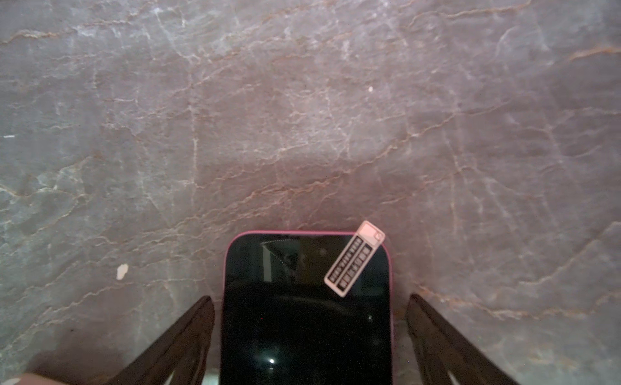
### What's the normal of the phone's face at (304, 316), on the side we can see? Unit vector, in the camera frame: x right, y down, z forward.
[-0.05, -0.10, -0.99]

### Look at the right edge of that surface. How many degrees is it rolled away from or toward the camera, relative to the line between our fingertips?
4 deg toward the camera

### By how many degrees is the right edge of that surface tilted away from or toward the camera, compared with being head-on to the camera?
5 deg toward the camera

